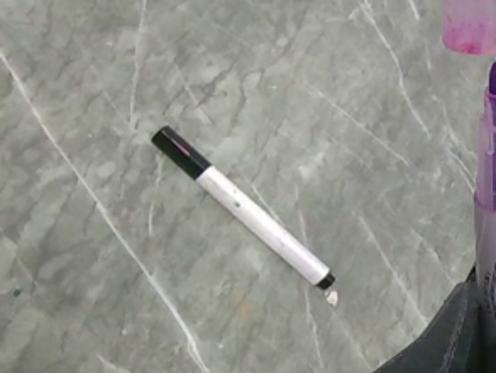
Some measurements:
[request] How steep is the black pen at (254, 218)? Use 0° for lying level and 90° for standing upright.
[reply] 1°
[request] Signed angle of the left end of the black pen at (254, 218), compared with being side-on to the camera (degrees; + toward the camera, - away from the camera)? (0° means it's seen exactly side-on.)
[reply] 2
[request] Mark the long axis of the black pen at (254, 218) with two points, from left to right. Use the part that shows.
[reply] (157, 131) and (343, 296)
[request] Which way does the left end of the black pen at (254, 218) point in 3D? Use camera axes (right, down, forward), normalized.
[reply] [-0.72, -0.70, 0.00]
